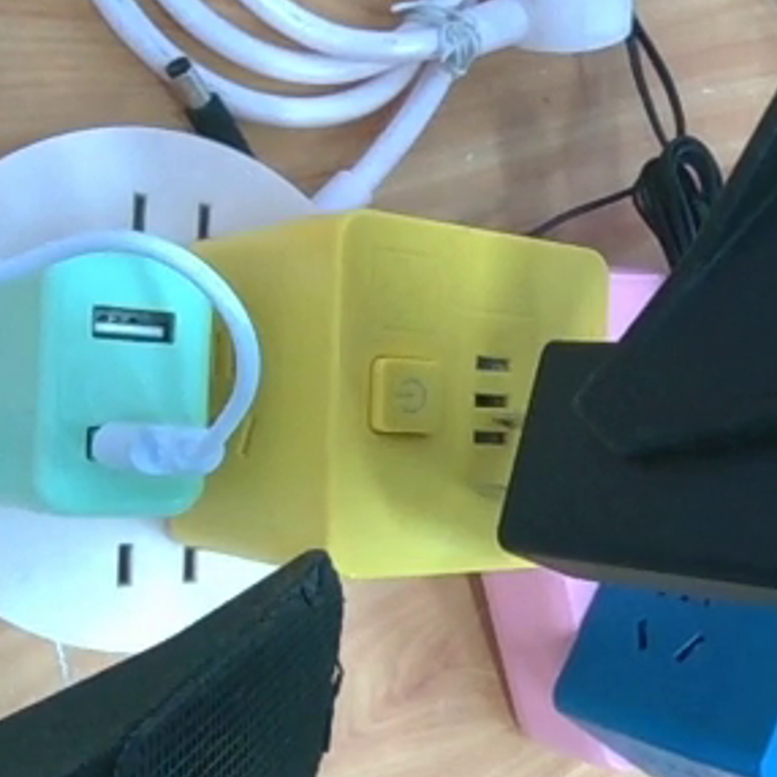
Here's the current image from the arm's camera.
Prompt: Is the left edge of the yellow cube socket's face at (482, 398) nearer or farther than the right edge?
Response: Nearer

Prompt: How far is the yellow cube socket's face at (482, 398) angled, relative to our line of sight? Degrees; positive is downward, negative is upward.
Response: 1

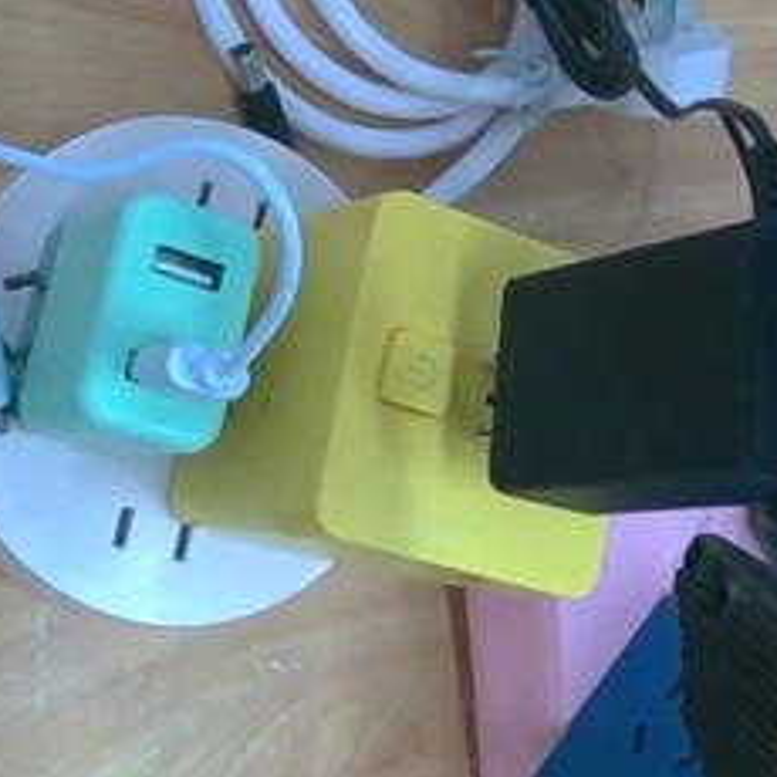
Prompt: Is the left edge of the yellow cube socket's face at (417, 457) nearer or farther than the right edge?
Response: Nearer

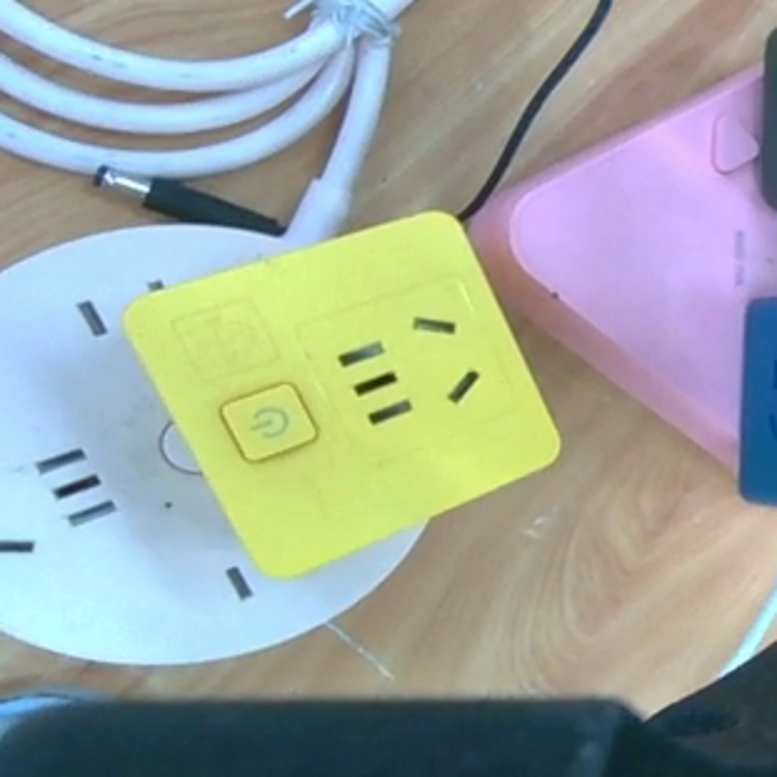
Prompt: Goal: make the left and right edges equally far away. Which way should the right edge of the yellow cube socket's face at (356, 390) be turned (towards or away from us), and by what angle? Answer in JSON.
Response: {"turn": "towards", "degrees": 4}

